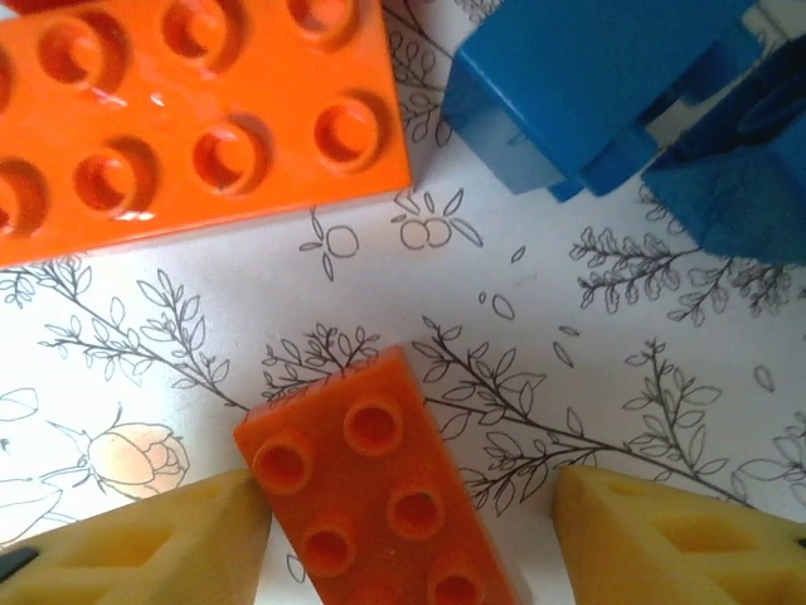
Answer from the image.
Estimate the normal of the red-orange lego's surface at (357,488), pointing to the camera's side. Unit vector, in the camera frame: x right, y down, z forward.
[0.01, 0.13, -0.99]
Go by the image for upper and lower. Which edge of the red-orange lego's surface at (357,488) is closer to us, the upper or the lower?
the upper edge
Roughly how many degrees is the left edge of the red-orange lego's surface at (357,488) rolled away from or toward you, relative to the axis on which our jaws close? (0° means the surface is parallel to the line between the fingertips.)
toward me by 1°
